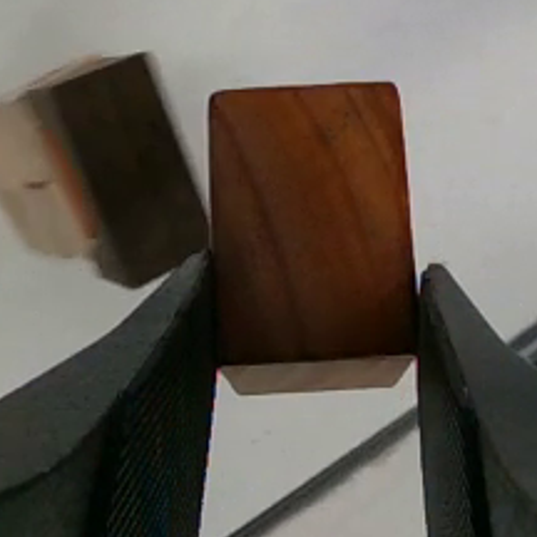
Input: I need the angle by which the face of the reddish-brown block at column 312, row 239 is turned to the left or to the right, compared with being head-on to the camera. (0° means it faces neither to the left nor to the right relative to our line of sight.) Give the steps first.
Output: Normal (right, down, forward): (-0.04, -0.09, -1.00)
Result: 0 degrees
